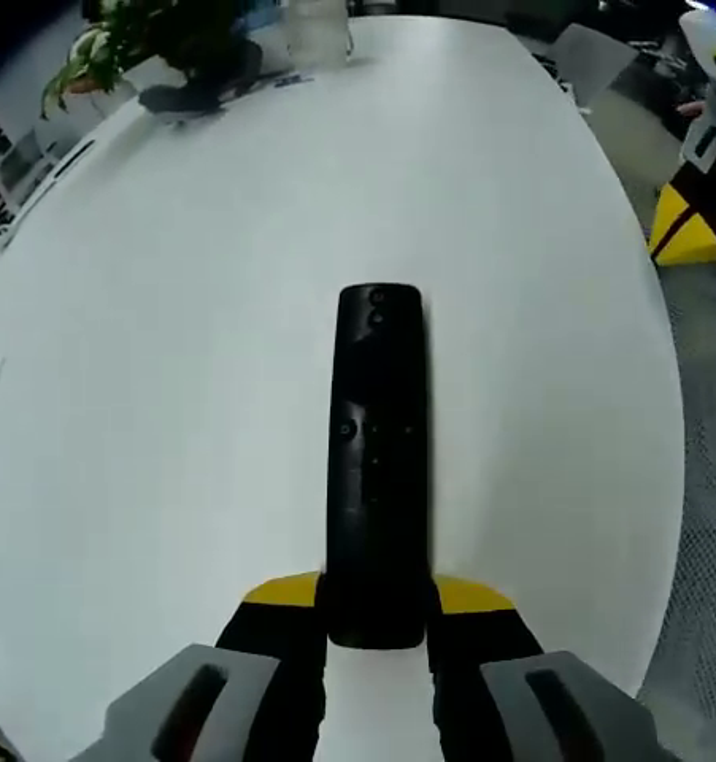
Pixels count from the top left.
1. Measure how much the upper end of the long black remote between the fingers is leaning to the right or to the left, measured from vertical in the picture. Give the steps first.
Ends: upper 382,284; lower 372,648
Result: 2 degrees right
